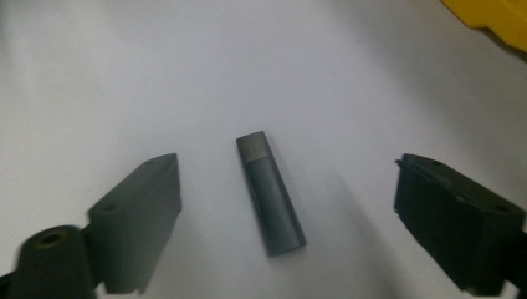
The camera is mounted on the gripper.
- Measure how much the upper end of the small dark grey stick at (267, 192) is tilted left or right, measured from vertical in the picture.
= left by 20°
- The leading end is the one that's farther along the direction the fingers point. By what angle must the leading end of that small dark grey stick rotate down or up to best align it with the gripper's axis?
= turn it down by 45°
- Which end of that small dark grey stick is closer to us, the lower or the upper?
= lower
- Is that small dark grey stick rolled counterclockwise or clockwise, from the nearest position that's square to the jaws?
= counterclockwise
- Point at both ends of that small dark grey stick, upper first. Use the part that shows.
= (246, 135) and (289, 252)
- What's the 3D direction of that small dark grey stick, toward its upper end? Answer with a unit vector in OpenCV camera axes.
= [-0.33, -0.84, 0.42]
